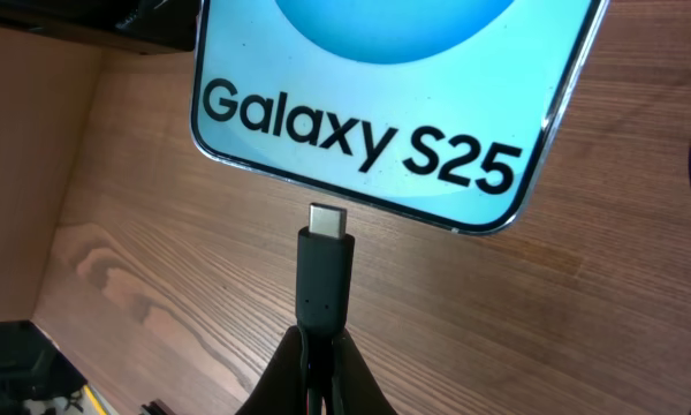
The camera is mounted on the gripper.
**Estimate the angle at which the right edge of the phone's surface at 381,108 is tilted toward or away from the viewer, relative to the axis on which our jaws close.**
toward the viewer by 17°

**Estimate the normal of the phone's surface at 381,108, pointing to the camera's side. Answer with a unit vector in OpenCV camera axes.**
(-0.22, 0.13, -0.97)

